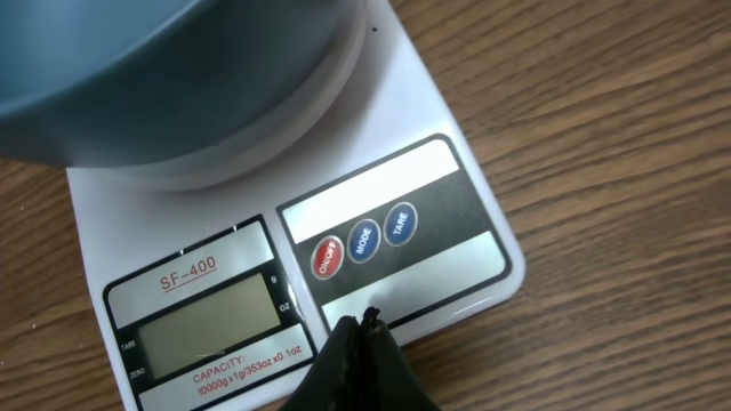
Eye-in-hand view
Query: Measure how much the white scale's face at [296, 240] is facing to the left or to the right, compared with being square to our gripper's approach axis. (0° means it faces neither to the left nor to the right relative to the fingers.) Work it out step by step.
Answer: Normal (right, down, forward): [-0.10, -0.16, -0.98]
Fingers: [0.01, -0.44, 0.90]
Result: 7 degrees to the left
